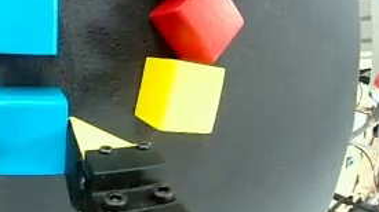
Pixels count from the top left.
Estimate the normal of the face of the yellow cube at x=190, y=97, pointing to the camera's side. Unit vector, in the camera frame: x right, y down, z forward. x=0.54, y=0.20, z=-0.82
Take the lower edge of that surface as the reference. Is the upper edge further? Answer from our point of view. Nope.
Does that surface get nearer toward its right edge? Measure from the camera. Nope.
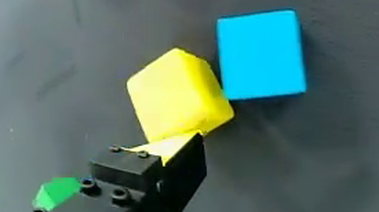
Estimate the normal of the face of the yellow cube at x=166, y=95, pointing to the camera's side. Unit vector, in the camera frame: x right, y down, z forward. x=-0.42, y=0.03, z=-0.91
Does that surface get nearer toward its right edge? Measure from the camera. Yep.
